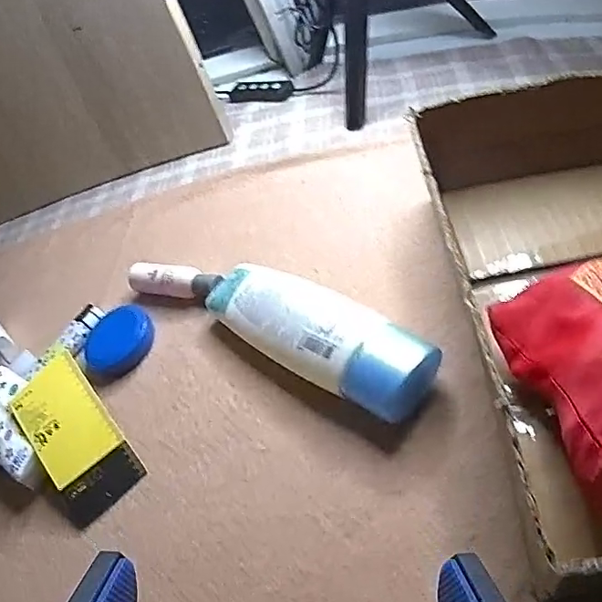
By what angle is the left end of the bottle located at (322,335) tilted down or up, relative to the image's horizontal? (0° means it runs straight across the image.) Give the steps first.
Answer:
Ends: left (215,281); right (428,393)
Result: Up by 28 degrees.
